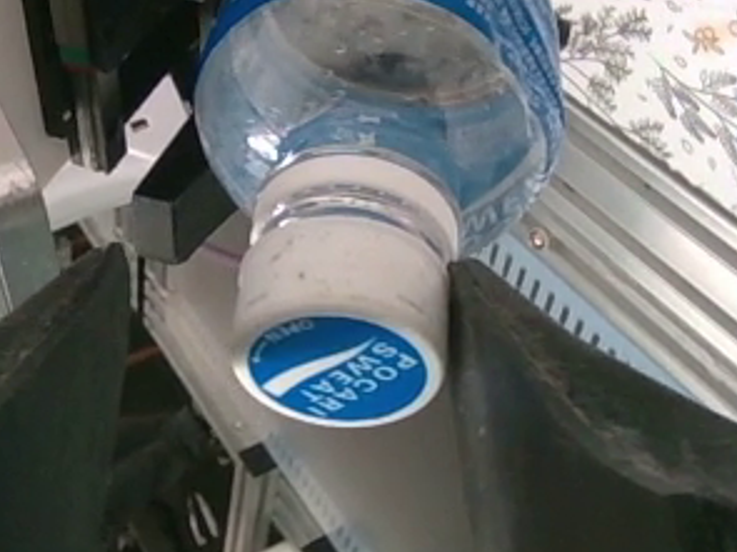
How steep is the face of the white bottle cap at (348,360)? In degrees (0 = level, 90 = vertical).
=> 49 degrees
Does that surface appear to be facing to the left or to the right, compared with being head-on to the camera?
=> left
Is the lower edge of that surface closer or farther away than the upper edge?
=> farther away
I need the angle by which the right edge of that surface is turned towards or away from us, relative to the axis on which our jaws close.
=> towards by 9 degrees
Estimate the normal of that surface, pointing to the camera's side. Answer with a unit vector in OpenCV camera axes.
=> (-0.11, 0.70, -0.71)
